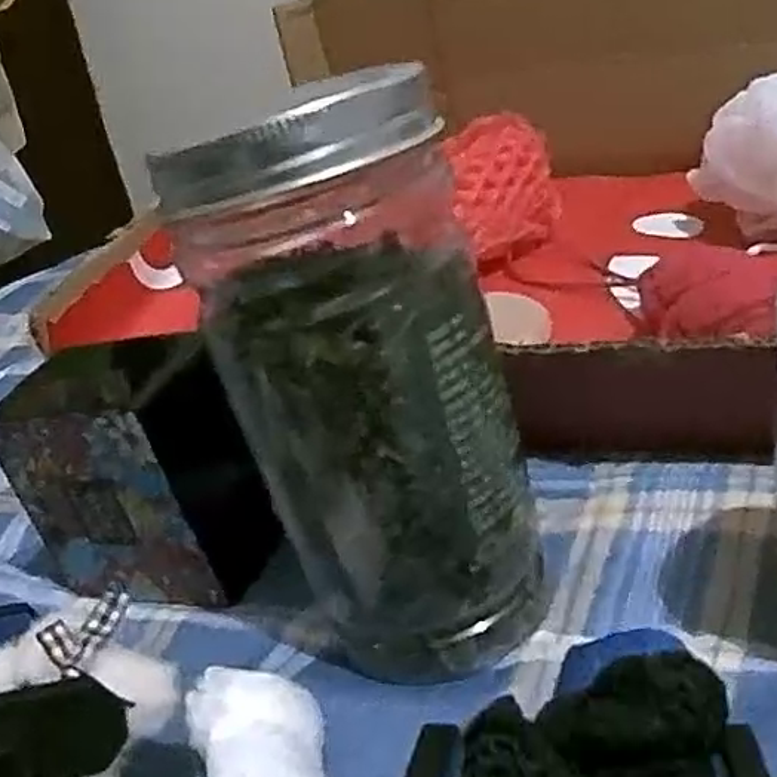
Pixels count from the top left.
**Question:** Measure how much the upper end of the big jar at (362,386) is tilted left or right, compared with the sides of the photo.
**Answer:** 16° left

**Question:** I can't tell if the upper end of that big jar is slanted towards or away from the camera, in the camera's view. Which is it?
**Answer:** towards the camera

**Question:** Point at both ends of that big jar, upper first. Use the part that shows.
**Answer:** (283,90) and (454,681)

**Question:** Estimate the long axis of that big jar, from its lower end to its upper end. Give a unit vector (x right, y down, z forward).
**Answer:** [-0.25, -0.87, -0.42]

